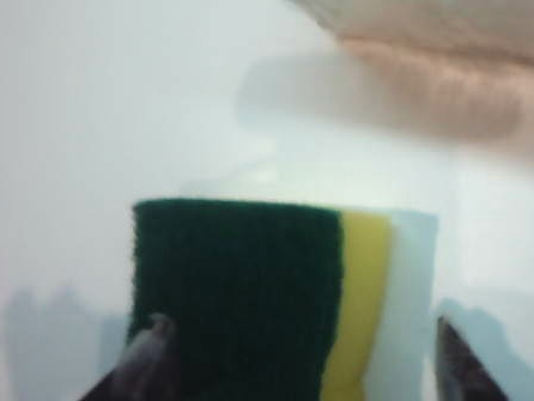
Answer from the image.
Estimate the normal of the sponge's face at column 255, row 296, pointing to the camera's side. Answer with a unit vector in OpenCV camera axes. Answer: [-0.63, -0.01, -0.78]
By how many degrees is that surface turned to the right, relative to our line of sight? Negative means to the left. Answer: -40
